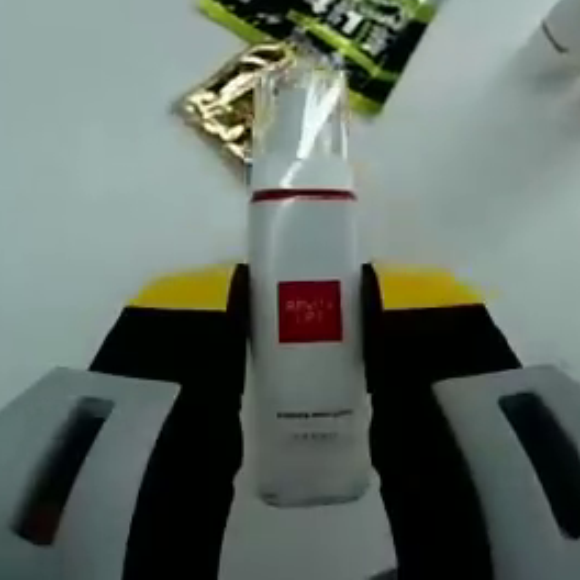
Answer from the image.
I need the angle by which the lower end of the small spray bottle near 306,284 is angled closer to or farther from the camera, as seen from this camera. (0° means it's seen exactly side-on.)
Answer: Closer by 3°
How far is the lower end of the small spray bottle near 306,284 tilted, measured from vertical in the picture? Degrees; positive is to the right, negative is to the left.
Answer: 2
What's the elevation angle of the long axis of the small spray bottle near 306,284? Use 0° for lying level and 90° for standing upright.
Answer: 3°
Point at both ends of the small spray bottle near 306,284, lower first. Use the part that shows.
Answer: 313,505 and 297,56
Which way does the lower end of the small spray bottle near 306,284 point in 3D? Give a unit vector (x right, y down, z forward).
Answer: (0.03, 1.00, -0.04)
